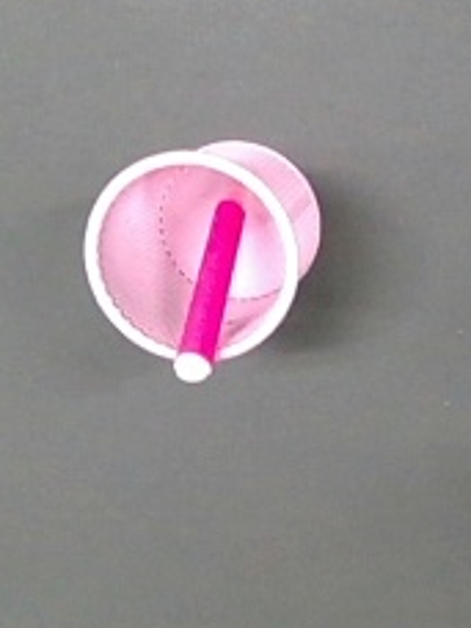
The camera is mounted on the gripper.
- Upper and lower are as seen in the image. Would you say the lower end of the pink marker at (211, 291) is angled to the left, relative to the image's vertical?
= Yes.
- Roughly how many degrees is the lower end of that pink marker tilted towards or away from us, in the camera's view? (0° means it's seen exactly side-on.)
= 38° towards.
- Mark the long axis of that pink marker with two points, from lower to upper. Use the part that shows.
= (188, 382) and (233, 201)
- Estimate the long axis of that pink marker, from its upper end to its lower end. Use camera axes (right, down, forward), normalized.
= (-0.18, 0.78, -0.60)
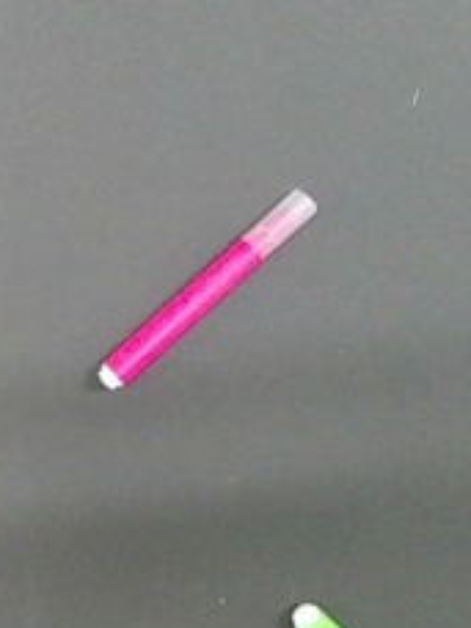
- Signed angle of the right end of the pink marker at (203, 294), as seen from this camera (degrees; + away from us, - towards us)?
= 9
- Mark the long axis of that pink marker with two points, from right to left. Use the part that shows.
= (309, 196) and (104, 385)
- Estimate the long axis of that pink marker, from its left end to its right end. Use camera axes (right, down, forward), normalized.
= (0.72, -0.68, 0.15)
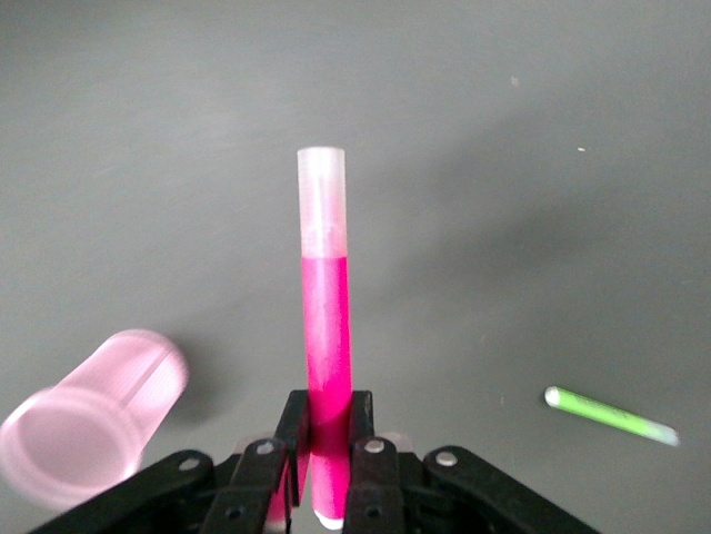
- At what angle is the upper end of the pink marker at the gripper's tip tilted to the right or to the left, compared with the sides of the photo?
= 2° left.
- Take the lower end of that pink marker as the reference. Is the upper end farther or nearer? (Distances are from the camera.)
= Nearer.
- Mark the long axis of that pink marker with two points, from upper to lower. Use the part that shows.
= (320, 148) and (332, 526)
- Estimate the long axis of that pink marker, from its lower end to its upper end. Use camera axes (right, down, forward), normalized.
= (-0.02, -1.00, -0.09)
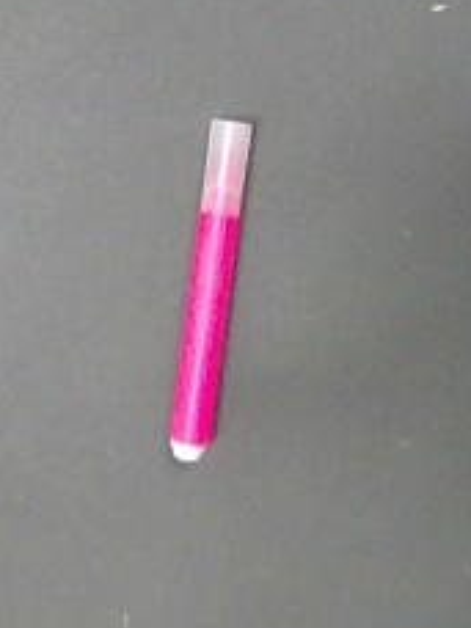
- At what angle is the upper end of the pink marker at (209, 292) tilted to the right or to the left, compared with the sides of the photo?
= 8° right.
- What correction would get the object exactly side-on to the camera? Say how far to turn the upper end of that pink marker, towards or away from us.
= Turn it 7° away from us.
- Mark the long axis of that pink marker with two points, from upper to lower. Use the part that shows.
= (232, 121) and (187, 462)
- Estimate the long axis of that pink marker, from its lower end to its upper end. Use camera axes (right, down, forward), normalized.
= (0.13, -0.98, -0.13)
